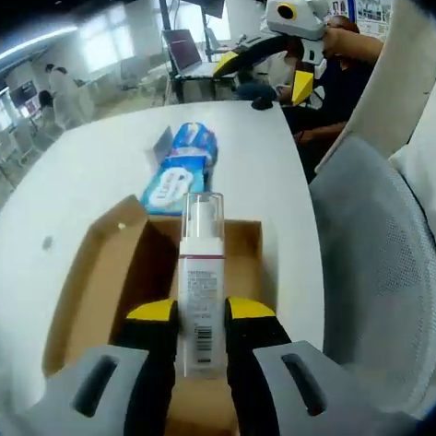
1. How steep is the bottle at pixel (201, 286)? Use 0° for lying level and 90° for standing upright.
17 degrees.
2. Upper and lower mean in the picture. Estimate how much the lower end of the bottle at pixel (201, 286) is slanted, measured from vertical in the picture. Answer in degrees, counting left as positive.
-1
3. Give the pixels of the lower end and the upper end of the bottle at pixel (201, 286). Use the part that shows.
(203, 377) and (199, 193)
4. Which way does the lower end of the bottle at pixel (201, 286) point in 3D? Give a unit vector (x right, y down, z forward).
x=0.05, y=0.94, z=-0.34
